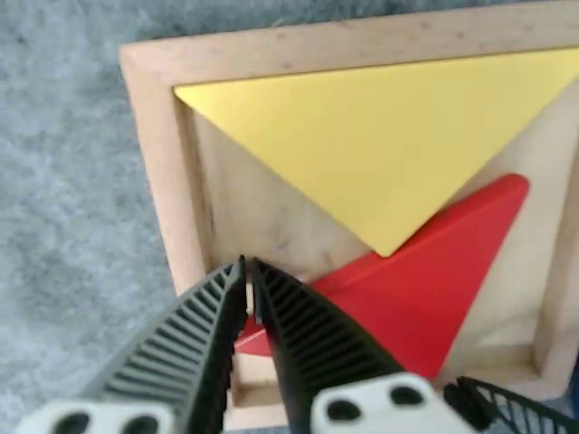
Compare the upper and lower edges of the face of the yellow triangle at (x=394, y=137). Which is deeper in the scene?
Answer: lower
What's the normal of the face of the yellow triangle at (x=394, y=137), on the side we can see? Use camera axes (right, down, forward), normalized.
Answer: [0.03, 0.43, -0.90]
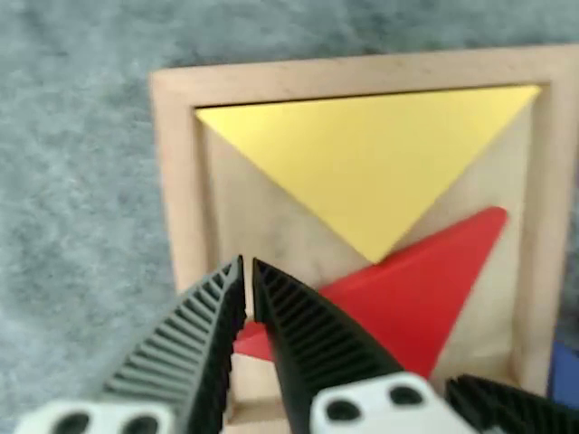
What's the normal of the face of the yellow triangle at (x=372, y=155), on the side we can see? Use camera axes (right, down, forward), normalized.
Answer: [0.07, 0.22, -0.97]
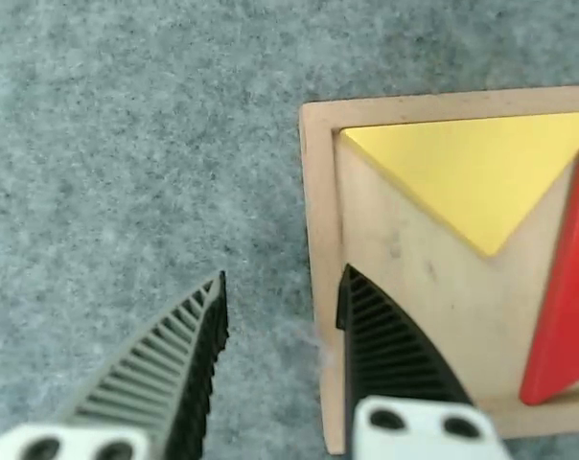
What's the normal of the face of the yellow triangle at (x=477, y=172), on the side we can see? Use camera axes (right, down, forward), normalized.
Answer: [0.05, -0.06, -1.00]
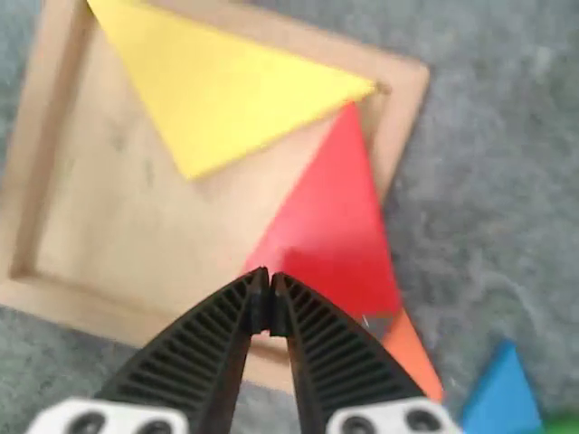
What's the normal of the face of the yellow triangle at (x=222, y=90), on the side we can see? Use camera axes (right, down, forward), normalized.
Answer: [-0.08, 0.14, -0.99]
